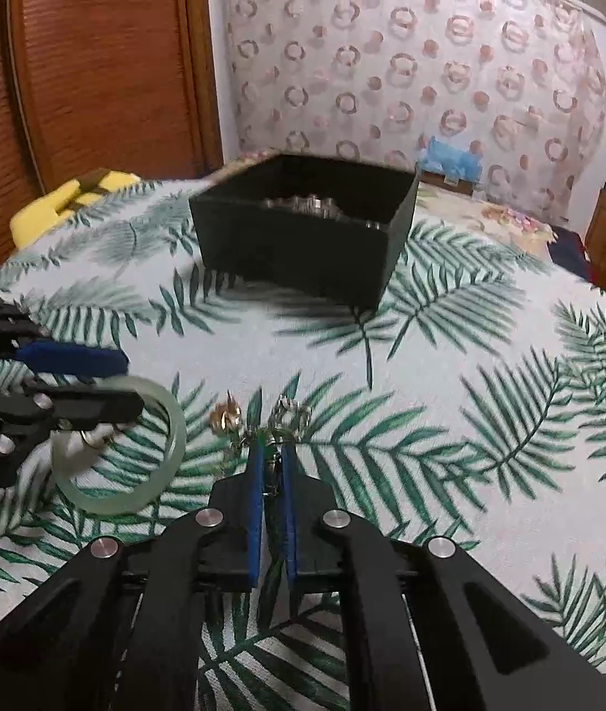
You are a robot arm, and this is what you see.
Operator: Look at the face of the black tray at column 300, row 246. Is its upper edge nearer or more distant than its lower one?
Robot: nearer
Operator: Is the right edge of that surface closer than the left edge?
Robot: yes
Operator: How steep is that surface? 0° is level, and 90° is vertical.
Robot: 89°
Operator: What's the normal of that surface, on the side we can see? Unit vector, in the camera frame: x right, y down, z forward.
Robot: (-0.44, 0.68, -0.59)
